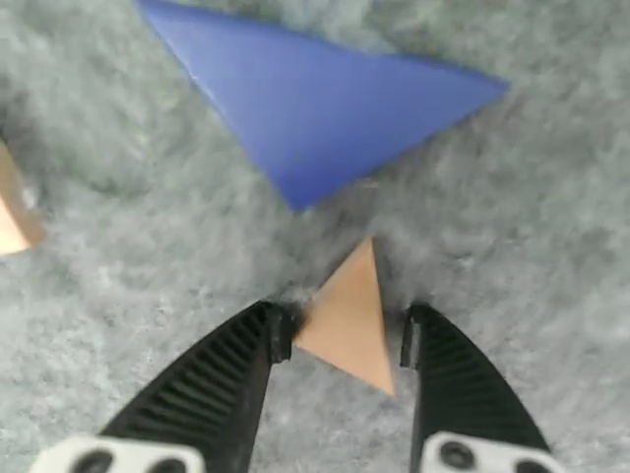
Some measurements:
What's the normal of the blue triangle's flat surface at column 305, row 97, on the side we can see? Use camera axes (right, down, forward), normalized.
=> [-0.07, 0.47, -0.88]
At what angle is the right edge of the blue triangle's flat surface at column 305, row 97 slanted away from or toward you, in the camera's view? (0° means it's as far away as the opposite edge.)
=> Toward by 6°.
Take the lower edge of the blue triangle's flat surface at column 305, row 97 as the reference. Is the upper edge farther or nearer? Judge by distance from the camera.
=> Nearer.
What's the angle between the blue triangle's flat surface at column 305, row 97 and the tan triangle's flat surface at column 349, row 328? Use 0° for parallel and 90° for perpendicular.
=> 6°.
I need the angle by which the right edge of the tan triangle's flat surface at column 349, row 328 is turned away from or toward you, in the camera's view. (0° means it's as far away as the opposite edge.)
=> Toward by 8°.
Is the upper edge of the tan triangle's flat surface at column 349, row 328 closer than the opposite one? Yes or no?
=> Yes.
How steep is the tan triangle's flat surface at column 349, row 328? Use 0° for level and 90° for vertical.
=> 4°.
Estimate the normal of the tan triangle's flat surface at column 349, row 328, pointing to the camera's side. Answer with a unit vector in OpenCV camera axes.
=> [-0.16, 0.50, -0.85]
